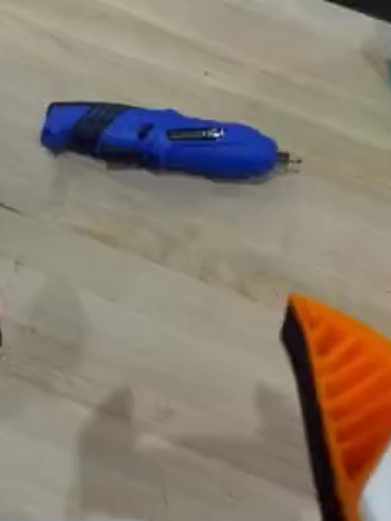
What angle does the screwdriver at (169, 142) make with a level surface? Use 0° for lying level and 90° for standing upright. 1 degree
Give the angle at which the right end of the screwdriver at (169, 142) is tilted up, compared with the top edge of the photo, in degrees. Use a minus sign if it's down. -10
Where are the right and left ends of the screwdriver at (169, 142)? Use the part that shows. (296, 164) and (43, 121)
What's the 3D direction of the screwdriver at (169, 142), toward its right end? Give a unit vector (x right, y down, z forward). [0.98, 0.17, 0.09]
